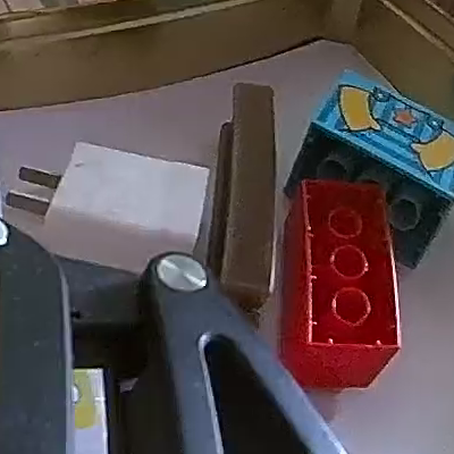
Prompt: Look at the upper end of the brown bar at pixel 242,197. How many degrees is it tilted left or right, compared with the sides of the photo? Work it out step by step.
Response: Ends: upper 250,81; lower 224,312
Result: 7 degrees right.

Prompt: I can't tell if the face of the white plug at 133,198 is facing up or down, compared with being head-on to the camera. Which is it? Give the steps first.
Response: Normal (right, down, forward): [0.26, -0.67, -0.70]
Result: Up.

